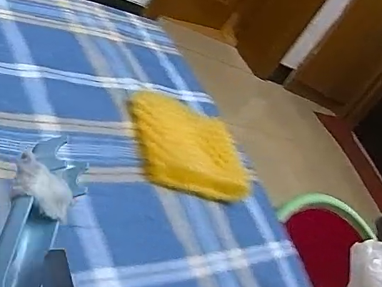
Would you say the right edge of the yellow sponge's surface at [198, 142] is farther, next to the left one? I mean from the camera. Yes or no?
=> Yes.
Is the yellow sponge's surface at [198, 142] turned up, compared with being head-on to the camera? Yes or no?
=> Yes.
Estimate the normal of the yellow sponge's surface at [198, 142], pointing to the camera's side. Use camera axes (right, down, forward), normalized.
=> [0.57, -0.66, -0.49]
